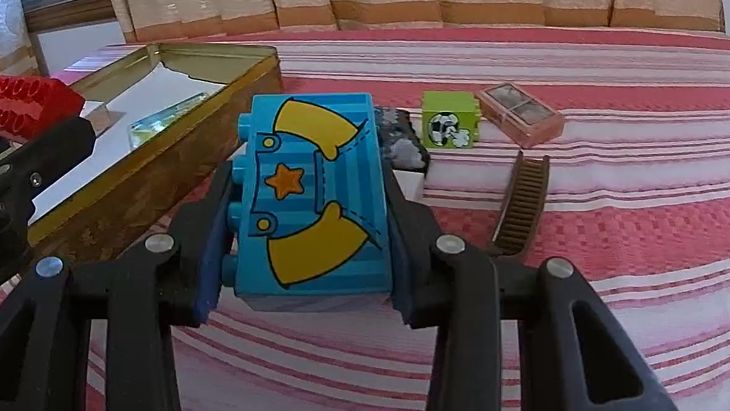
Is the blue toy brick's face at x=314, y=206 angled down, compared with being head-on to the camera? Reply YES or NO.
NO

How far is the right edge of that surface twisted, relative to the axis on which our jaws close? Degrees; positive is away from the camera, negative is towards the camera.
-3

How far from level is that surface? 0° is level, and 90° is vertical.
23 deg

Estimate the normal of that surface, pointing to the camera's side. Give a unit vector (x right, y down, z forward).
[0.09, -0.41, -0.91]

